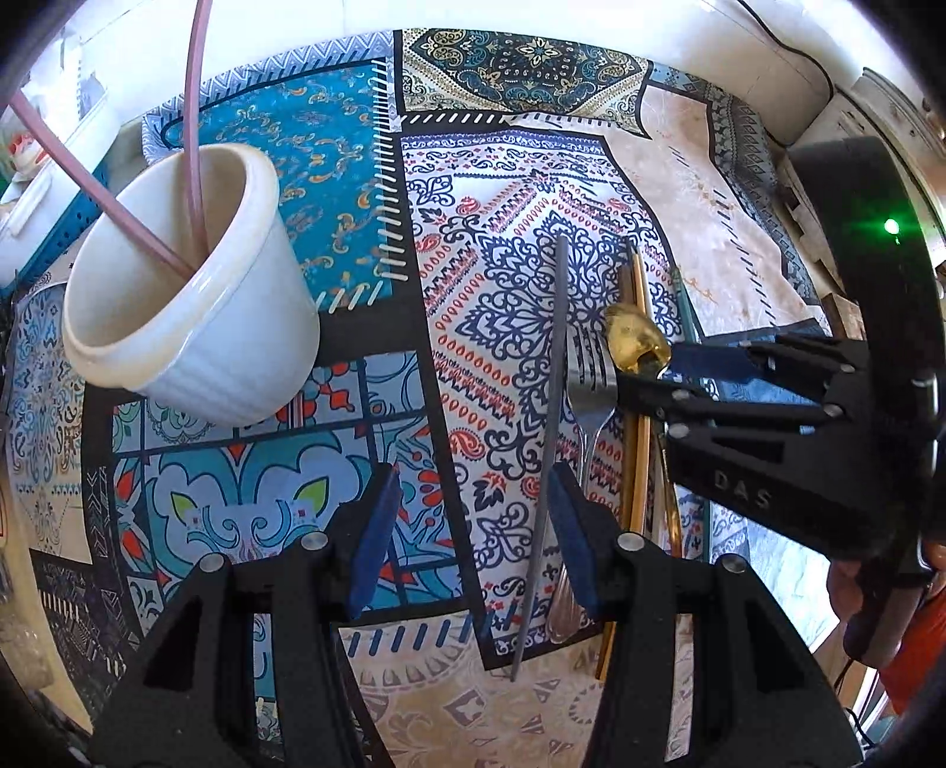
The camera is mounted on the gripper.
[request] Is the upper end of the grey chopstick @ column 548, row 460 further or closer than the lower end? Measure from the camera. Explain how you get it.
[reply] Ends: upper column 562, row 234; lower column 512, row 681
Axis, lower to upper (right, down, forward): [0.15, -0.93, 0.32]
Result: Further.
